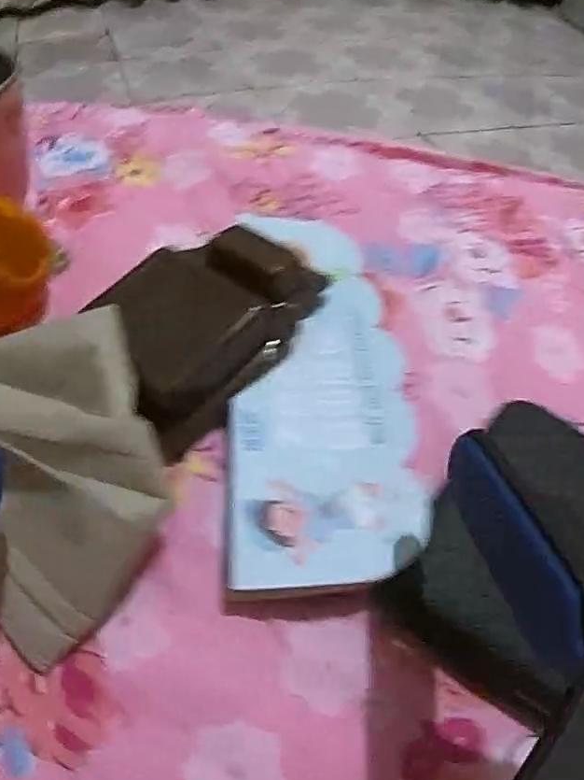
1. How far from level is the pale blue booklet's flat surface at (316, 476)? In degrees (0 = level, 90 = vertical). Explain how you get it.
Normal (right, down, forward): [0.05, -0.65, -0.76]
Up: [0.09, -0.57, -0.82]
Result: 6°
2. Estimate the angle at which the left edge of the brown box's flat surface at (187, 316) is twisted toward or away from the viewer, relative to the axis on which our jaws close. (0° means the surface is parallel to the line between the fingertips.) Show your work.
Normal (right, down, forward): [-0.03, -0.62, -0.79]
Line between the fingertips: [0.99, -0.01, 0.12]
Result: 7° away
